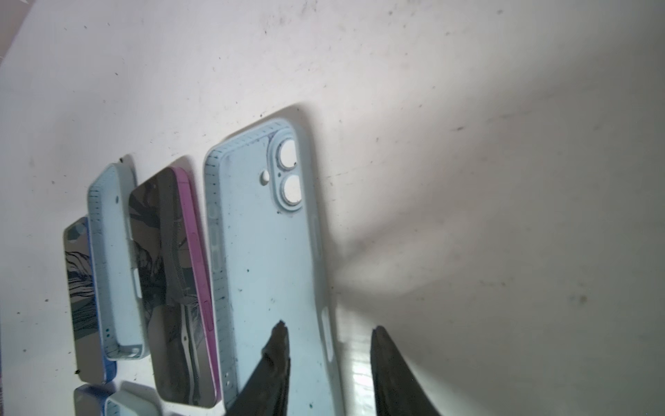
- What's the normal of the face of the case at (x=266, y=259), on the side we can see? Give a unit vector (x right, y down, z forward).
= (-0.46, 0.01, -0.89)
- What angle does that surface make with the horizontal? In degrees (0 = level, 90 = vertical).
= 0 deg
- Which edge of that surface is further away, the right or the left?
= the left edge
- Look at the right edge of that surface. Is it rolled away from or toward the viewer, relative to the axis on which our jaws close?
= toward the viewer
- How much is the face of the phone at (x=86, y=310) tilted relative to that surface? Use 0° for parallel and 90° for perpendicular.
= 1 deg
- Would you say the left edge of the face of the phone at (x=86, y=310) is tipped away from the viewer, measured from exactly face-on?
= yes
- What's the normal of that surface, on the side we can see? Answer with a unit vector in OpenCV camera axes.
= (-0.45, 0.02, -0.89)
